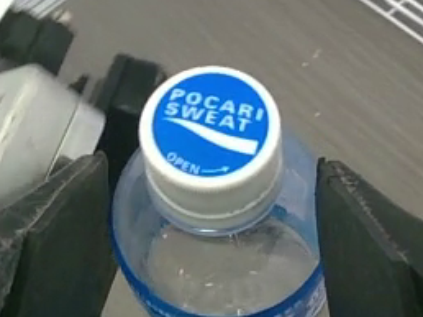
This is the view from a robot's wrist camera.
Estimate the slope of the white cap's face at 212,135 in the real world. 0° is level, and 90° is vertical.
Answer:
5°
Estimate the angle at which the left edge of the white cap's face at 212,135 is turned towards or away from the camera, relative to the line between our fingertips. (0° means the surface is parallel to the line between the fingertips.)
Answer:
Away from the camera by 5°
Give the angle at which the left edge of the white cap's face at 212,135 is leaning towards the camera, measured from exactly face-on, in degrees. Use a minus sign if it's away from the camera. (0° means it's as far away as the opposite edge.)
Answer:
-5
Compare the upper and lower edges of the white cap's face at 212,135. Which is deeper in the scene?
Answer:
The upper edge
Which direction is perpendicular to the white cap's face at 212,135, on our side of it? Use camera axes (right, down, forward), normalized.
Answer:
x=-0.08, y=-0.42, z=-0.90
